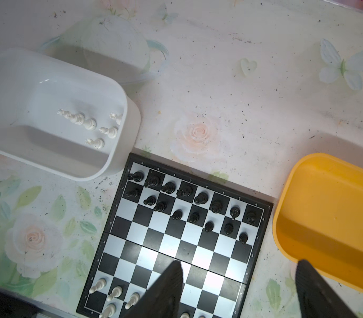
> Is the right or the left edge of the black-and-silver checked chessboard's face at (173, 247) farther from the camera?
The left edge
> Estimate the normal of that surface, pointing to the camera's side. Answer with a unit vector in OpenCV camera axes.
[-0.32, -0.10, -0.94]
